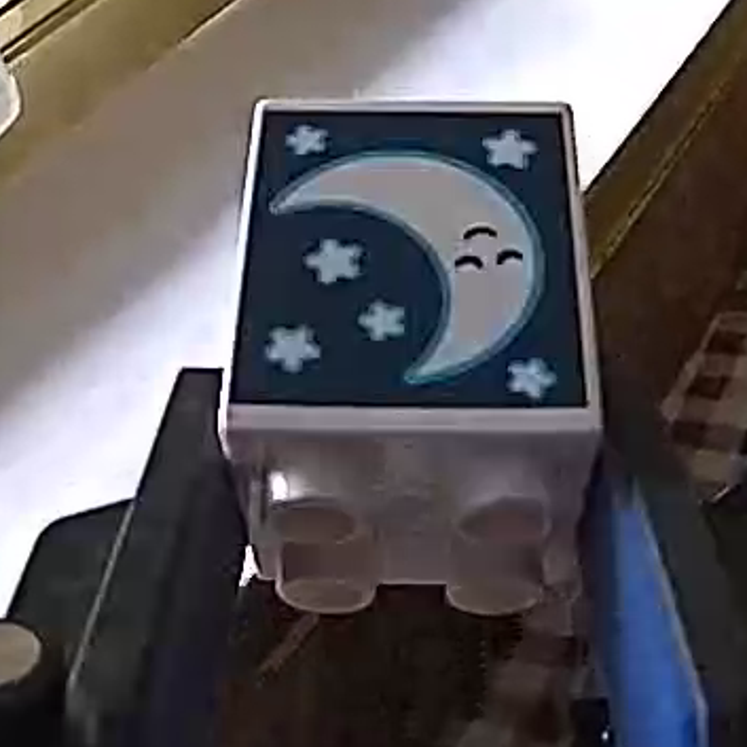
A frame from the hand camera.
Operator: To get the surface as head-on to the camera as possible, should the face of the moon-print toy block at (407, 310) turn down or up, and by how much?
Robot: turn it 35 deg down
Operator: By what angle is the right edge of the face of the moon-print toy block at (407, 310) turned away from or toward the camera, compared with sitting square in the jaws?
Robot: 1 deg toward
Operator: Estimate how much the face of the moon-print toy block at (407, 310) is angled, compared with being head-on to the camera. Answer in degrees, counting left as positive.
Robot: 0
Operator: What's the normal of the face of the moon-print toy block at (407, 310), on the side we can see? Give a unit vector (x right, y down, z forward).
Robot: [-0.02, -0.53, -0.85]
